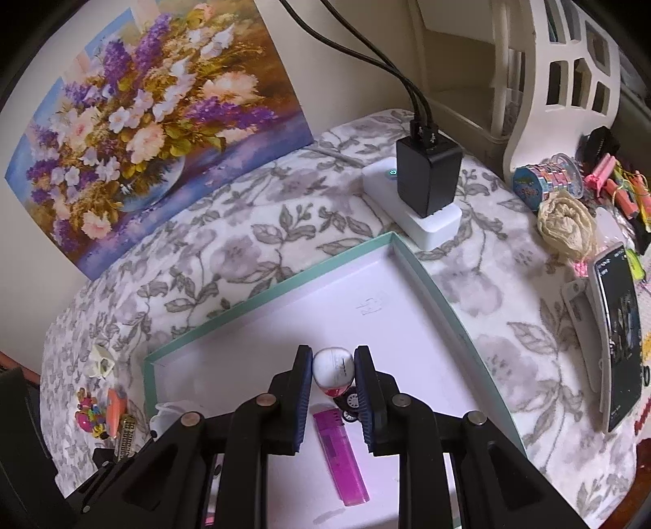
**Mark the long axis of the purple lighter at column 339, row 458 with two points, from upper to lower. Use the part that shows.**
column 324, row 410 and column 356, row 505

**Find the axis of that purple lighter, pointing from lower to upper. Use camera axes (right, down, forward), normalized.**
(-0.27, -0.78, 0.56)

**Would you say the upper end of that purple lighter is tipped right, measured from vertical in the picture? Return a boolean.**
false

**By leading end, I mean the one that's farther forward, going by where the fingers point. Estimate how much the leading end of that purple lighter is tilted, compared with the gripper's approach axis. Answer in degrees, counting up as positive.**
45

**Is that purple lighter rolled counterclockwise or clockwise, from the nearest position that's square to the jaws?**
counterclockwise

